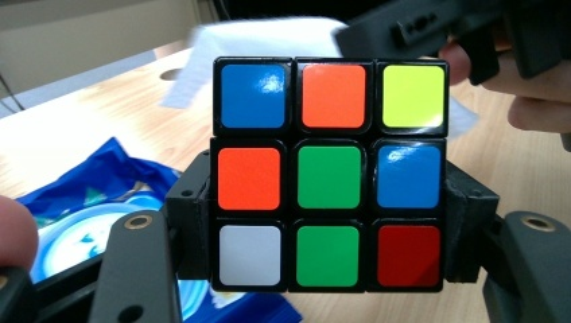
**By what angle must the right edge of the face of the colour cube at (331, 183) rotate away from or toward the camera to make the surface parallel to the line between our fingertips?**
turn it away from the camera by 1°

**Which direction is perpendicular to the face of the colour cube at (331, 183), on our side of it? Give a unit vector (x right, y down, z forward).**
(-0.02, 0.03, -1.00)

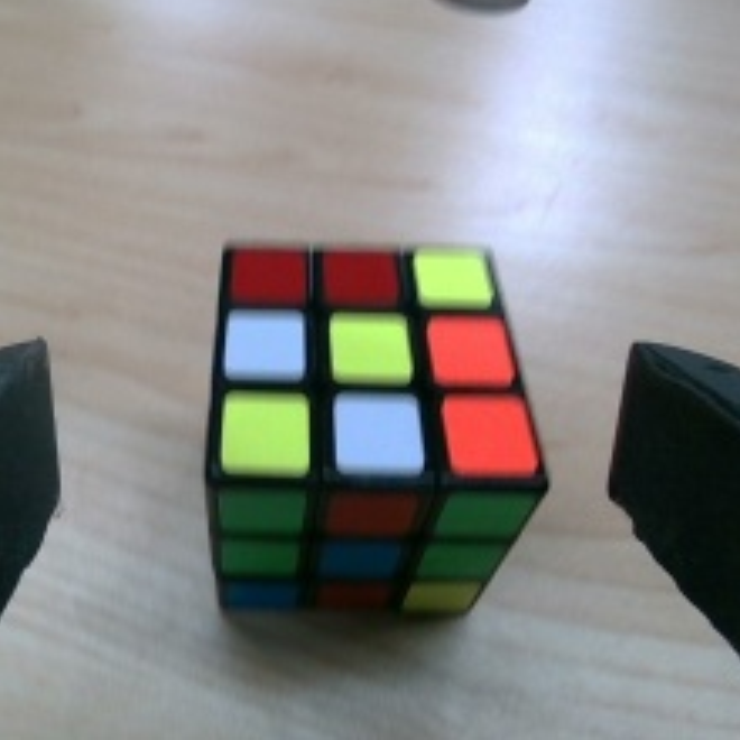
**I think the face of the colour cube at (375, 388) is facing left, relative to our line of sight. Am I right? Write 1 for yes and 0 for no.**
0

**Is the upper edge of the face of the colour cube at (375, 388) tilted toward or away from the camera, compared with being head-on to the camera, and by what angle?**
away from the camera by 36°

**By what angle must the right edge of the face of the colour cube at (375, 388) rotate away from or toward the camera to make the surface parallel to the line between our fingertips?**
turn it toward the camera by 1°

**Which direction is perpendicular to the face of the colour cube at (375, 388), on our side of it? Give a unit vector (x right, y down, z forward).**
(0.13, -0.60, -0.79)

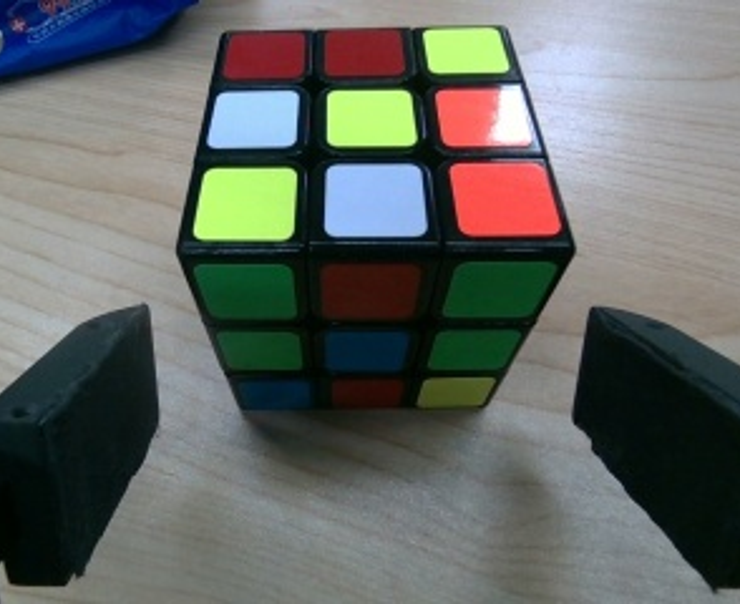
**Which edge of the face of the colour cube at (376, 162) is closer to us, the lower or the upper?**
the lower edge

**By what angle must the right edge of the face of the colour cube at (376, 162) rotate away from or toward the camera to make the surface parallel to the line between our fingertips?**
turn it away from the camera by 2°

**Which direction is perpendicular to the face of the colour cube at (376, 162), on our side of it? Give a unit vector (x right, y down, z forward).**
(0.05, -0.53, -0.85)

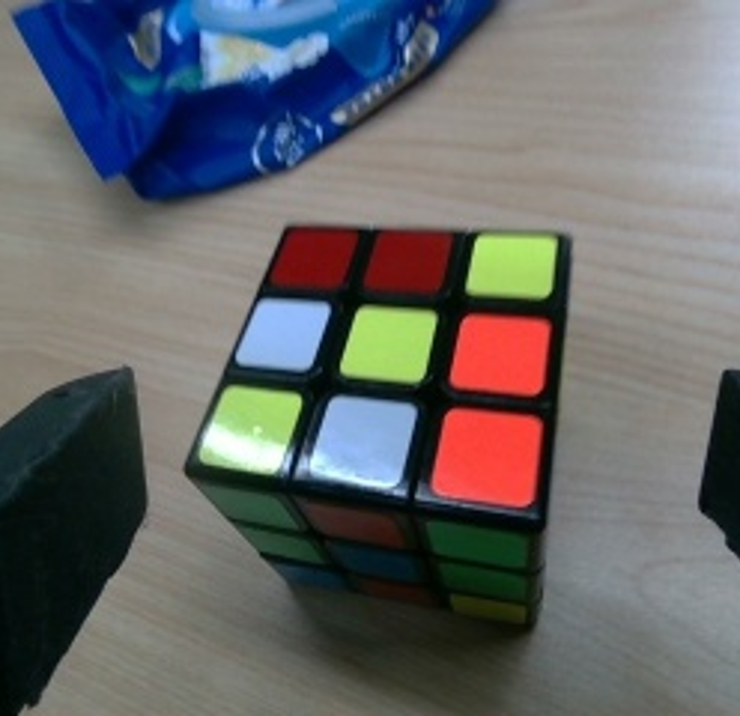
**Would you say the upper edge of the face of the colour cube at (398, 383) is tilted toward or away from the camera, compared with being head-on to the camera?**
away from the camera

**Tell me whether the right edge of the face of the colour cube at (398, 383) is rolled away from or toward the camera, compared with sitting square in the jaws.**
toward the camera

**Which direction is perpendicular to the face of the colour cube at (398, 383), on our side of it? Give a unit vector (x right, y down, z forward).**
(-0.19, -0.56, -0.81)

